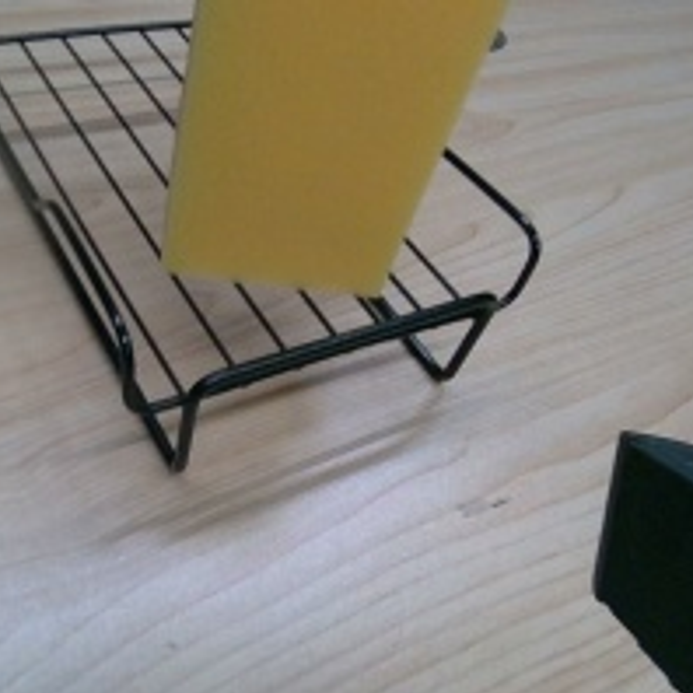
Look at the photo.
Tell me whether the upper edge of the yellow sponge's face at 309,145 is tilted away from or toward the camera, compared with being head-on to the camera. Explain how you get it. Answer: Normal (right, down, forward): x=0.12, y=0.71, z=-0.69
Result: Toward.
